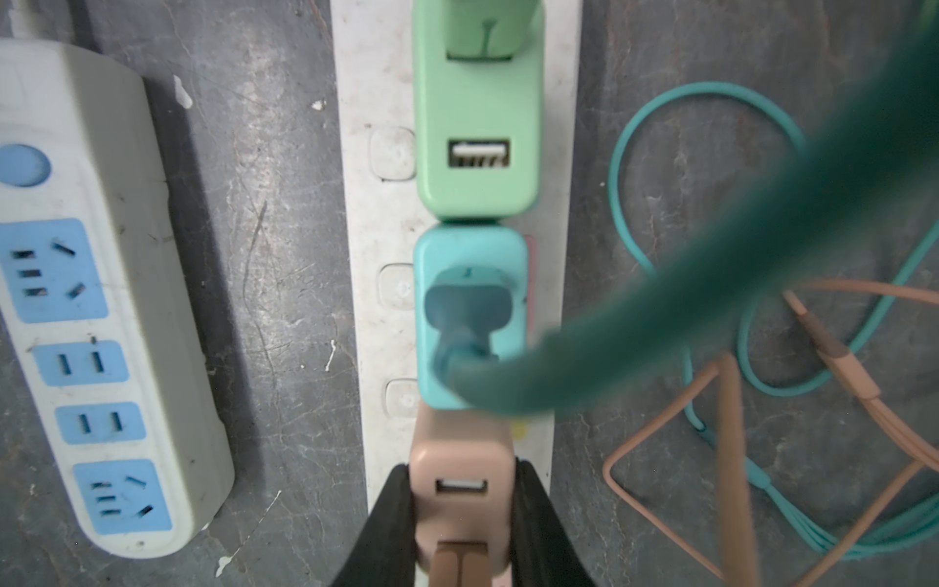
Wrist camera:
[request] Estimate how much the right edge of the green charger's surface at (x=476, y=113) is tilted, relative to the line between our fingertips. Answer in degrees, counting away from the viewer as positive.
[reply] 2
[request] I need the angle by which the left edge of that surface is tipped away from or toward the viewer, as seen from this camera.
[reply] 5 deg toward
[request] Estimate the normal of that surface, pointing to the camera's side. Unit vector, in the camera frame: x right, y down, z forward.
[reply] x=0.07, y=0.24, z=-0.97
